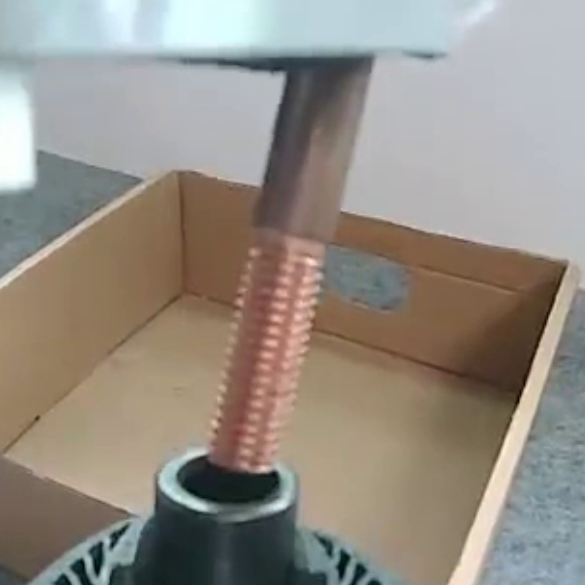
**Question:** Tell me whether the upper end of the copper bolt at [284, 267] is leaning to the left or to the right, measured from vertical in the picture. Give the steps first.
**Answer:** Ends: upper [333, 51]; lower [237, 470]
Result: To the right

